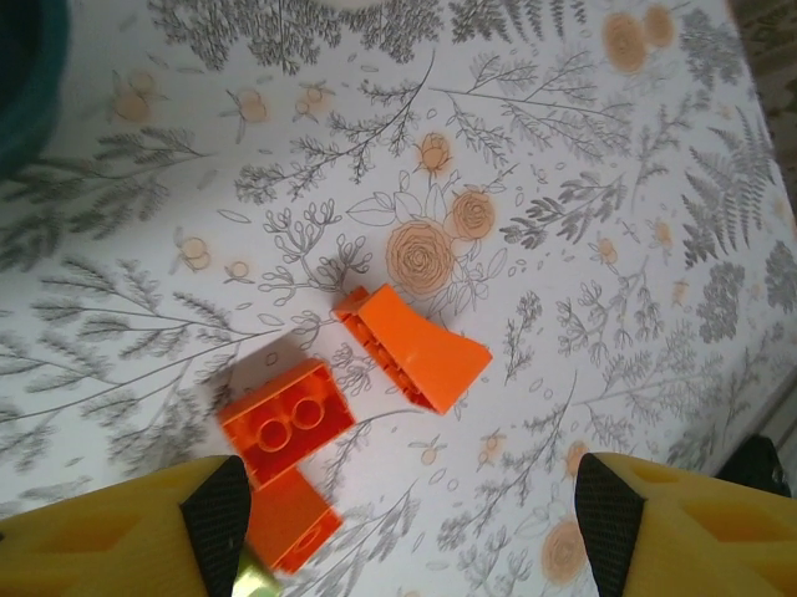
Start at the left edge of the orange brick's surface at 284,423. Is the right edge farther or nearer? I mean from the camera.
Farther

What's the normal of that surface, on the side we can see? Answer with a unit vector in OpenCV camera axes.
x=0.41, y=-0.05, z=-0.91

